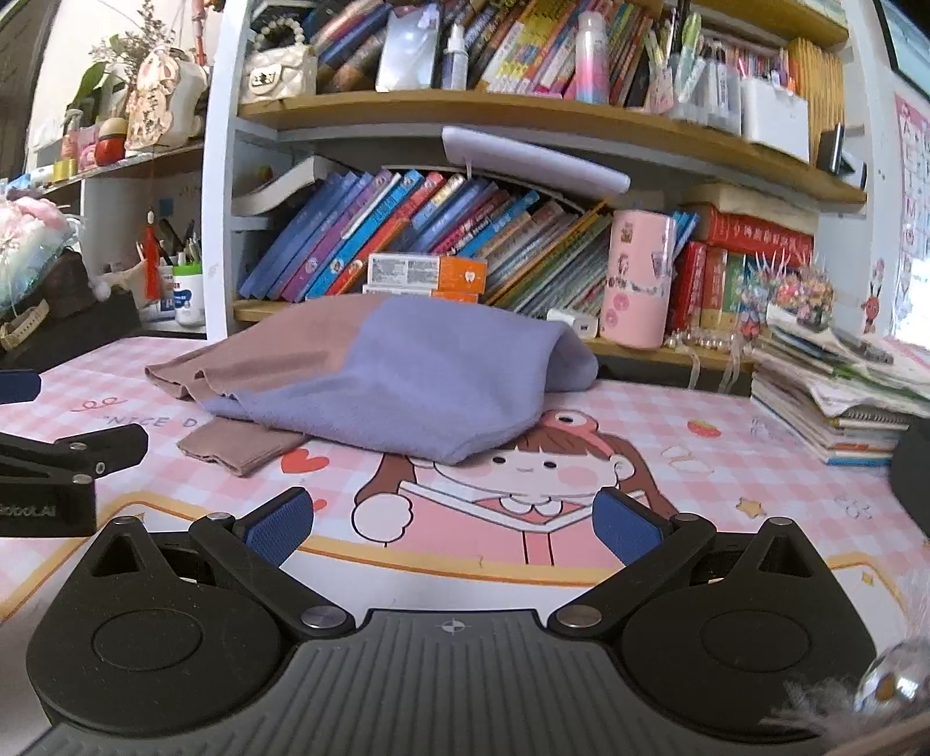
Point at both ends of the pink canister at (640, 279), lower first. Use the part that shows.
(633, 348) and (644, 211)

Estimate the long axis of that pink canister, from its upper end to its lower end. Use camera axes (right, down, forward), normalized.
[-0.04, 0.96, 0.29]

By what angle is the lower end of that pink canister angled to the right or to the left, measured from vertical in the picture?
4° to the left

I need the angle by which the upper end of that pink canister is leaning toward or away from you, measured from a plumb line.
2° away from me

